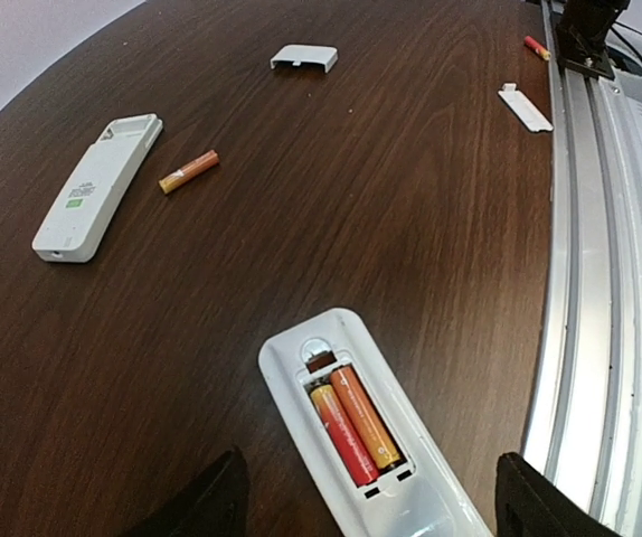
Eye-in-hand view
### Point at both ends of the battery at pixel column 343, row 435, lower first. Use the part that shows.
column 369, row 482 and column 318, row 387

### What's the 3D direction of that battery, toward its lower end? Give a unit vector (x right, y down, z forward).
(0.41, 0.75, -0.52)

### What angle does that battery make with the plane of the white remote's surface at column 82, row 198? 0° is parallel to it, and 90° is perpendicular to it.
1°

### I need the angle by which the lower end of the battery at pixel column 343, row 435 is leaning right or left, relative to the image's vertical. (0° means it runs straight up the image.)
28° right

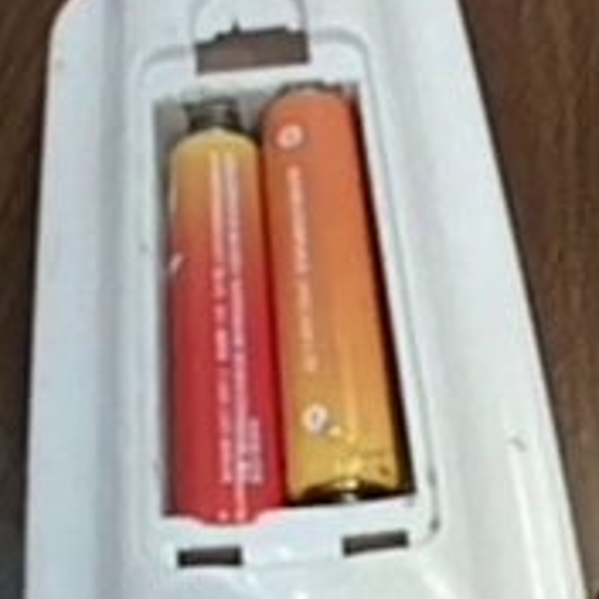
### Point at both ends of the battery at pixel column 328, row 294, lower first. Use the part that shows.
column 344, row 500 and column 311, row 88

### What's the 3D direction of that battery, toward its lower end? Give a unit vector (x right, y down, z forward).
(0.06, 0.87, -0.48)

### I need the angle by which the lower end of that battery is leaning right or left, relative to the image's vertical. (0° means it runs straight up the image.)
5° right

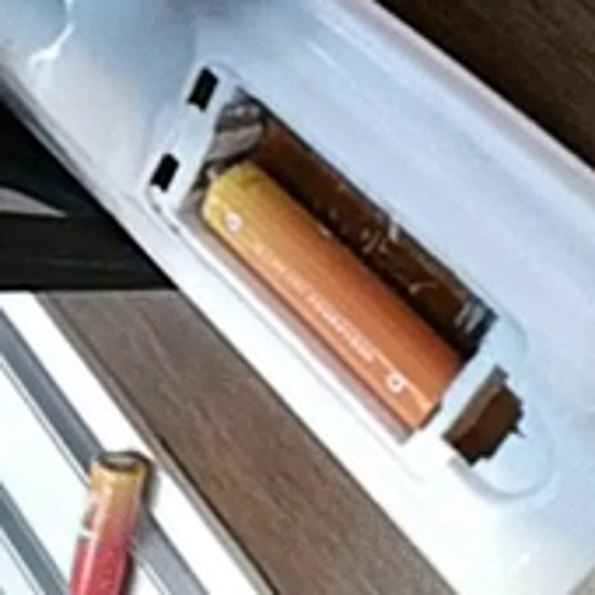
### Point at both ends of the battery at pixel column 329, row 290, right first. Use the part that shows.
column 442, row 403 and column 214, row 180

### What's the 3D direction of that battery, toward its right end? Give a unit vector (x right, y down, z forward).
(0.68, 0.65, -0.34)

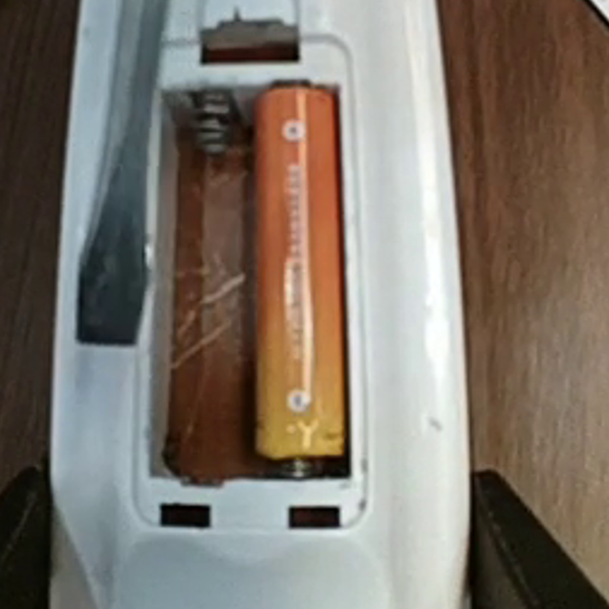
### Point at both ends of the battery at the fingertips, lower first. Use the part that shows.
column 303, row 473 and column 296, row 85

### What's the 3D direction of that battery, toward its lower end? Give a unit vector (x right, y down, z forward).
(0.02, 0.99, -0.15)

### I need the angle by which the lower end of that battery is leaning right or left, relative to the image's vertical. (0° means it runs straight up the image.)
1° right

